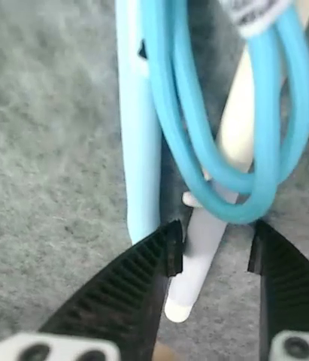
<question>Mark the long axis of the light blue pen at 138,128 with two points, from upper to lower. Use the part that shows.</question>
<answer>127,0 and 147,242</answer>
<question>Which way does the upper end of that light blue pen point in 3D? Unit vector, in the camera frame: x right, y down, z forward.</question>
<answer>x=-0.05, y=-0.82, z=-0.58</answer>
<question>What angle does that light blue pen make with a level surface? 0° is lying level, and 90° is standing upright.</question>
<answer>1°</answer>
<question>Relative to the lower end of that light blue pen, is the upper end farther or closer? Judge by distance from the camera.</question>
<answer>closer</answer>
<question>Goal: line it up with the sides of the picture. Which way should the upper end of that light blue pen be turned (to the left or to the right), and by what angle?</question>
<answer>turn it 5° to the right</answer>
